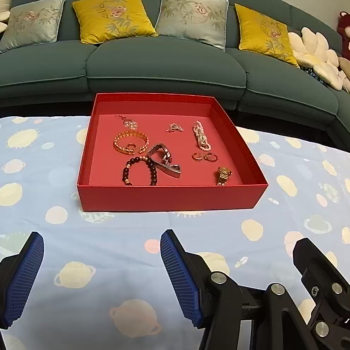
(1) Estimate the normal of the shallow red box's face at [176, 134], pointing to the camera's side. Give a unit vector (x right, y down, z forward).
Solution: [0.17, -0.69, -0.70]
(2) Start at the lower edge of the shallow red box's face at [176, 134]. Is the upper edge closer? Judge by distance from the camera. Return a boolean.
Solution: False
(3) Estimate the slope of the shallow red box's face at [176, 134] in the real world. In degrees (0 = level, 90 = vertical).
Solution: 0 degrees.
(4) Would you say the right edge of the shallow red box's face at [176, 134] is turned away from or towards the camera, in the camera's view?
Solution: Away.
